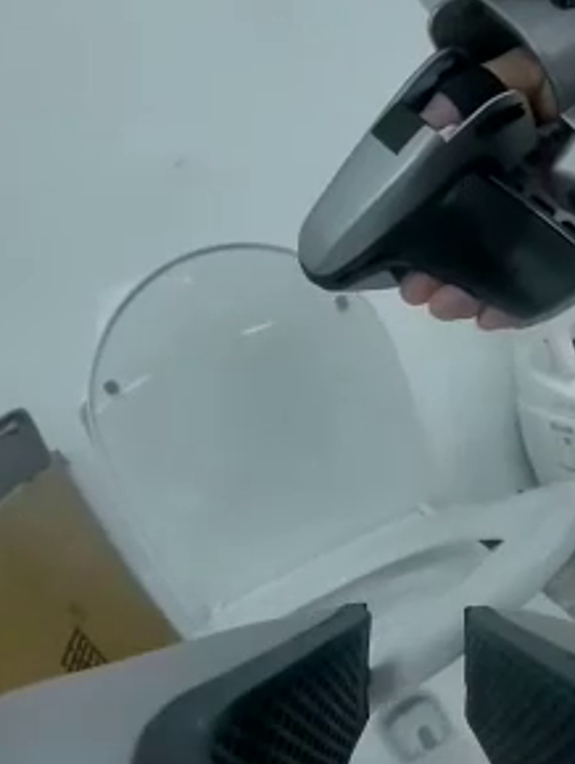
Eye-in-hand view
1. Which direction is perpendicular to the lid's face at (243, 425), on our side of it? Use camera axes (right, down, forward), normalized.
x=0.08, y=0.03, z=-1.00
